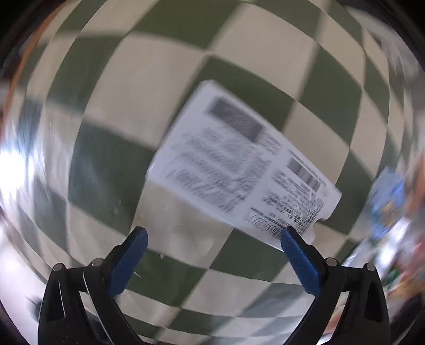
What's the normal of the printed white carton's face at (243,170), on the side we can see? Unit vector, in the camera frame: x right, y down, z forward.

(0.10, 0.17, -0.98)

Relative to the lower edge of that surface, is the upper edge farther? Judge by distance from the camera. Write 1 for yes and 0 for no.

0

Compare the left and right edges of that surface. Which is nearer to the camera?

The left edge

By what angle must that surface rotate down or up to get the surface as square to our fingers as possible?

Turn it down by 3 deg

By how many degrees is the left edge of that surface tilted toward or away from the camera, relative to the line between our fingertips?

Toward the camera by 5 deg

